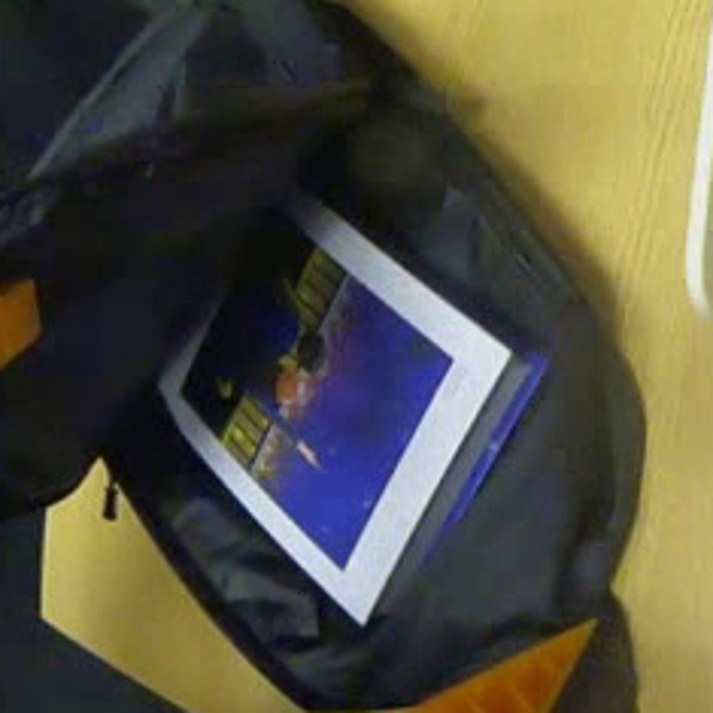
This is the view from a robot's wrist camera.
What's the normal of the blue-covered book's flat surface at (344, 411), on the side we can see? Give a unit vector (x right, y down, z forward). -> x=-0.72, y=-0.10, z=-0.69
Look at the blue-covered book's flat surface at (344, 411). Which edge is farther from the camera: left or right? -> The left edge.
